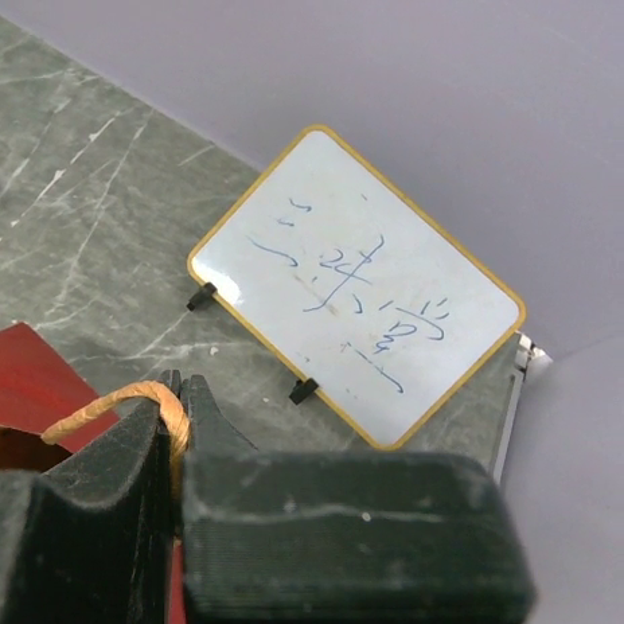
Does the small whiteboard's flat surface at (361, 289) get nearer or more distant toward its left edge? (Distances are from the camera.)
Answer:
Nearer
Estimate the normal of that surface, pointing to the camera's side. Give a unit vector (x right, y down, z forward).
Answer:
[0.10, 0.00, -1.00]
